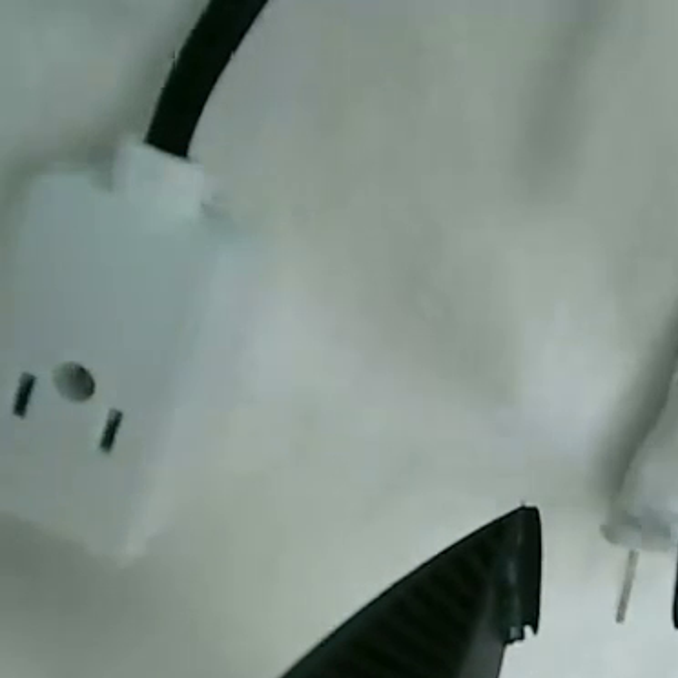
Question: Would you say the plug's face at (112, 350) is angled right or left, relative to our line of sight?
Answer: Left

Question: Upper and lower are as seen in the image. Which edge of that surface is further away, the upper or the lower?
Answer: Lower

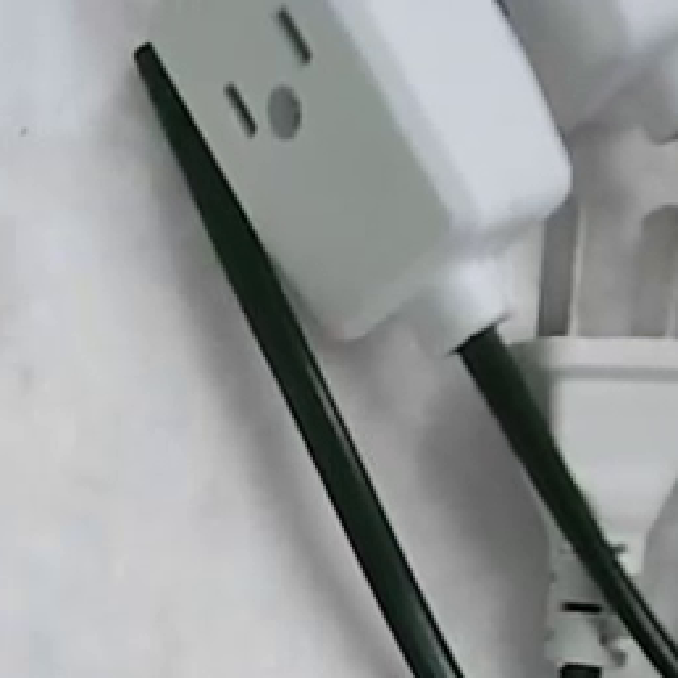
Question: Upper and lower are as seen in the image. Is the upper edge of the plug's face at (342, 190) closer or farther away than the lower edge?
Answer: Closer

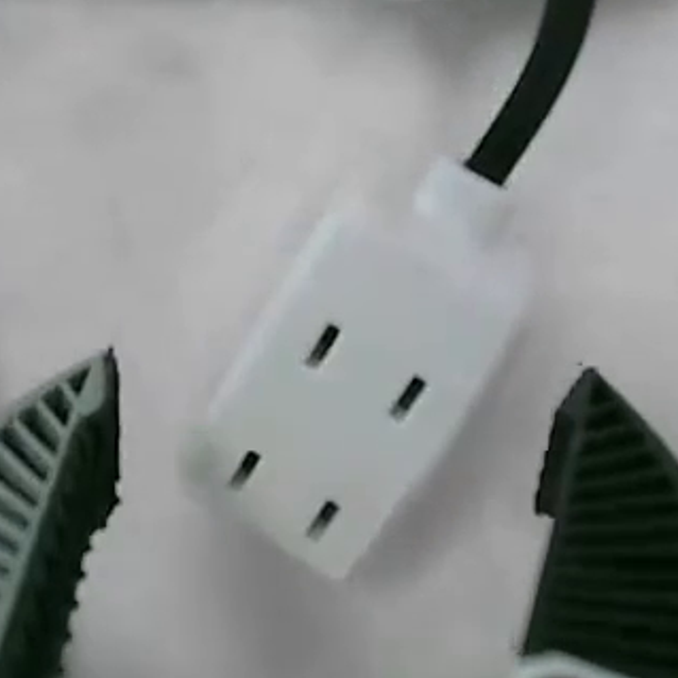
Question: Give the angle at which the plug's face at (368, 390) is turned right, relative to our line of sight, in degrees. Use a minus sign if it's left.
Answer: 2

